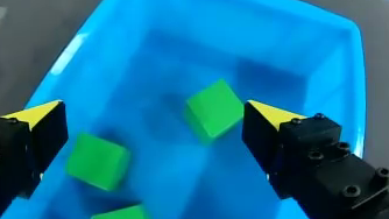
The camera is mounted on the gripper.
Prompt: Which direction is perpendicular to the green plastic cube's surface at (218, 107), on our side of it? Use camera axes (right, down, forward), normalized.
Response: (0.04, -0.20, -0.98)

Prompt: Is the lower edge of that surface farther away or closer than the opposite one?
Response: closer

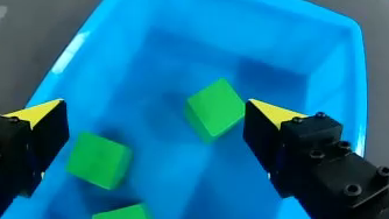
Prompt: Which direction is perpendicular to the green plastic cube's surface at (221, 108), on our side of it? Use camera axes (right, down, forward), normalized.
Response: (0.20, -0.16, -0.97)

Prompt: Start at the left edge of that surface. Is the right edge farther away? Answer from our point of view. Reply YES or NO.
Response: YES

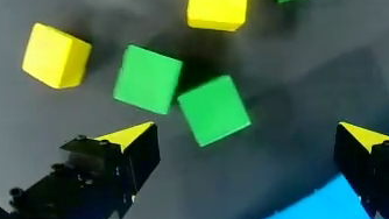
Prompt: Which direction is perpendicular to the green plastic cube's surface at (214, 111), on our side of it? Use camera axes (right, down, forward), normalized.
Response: (-0.02, 0.16, -0.99)

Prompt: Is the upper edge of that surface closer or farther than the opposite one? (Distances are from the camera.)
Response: closer

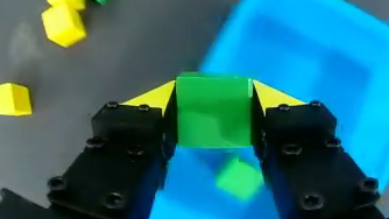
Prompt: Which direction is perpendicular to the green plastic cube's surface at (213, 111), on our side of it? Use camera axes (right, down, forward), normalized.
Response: (-0.14, 0.10, -0.99)

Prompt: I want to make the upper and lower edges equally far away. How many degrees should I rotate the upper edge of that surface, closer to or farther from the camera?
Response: turn it 6° farther from the camera

